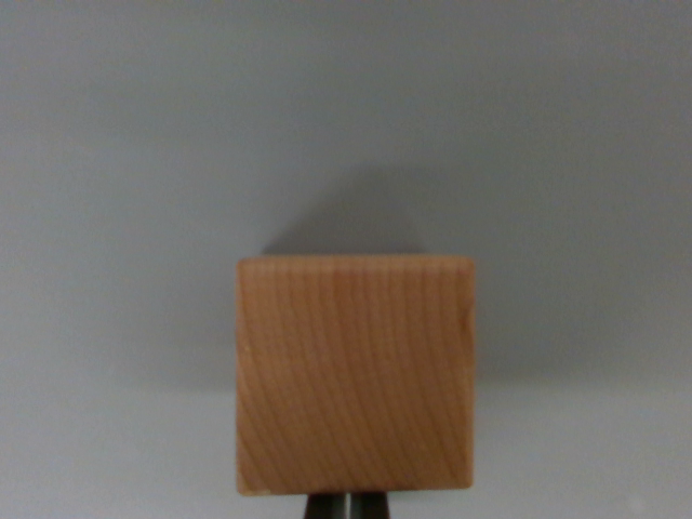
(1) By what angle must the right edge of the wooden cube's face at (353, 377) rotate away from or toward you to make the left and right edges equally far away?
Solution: turn it 2 degrees toward me
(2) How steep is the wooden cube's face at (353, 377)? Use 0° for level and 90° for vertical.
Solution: 4 degrees
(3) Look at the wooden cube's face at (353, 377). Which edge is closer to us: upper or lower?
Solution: the upper edge
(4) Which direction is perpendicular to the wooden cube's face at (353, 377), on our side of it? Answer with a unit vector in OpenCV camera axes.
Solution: [0.02, 0.09, -1.00]
